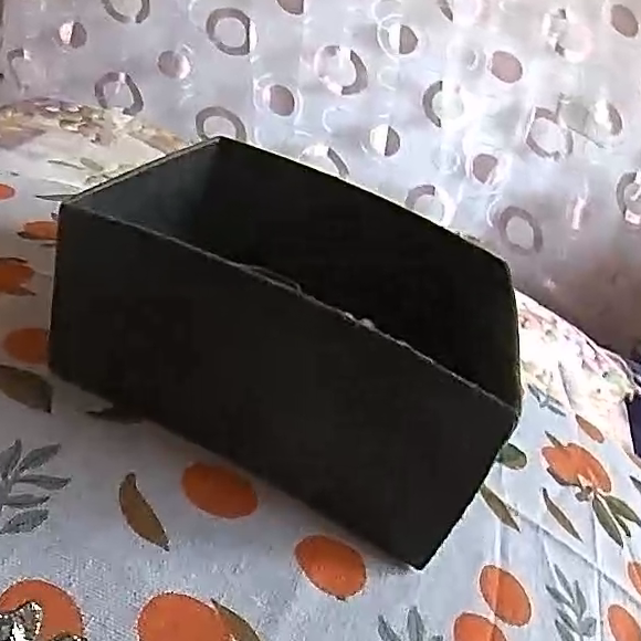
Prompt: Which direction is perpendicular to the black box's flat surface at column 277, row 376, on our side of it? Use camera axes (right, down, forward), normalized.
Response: (-0.26, 0.38, -0.89)

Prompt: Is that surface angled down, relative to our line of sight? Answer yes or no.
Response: Yes

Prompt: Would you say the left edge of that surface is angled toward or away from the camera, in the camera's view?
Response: Away from the camera

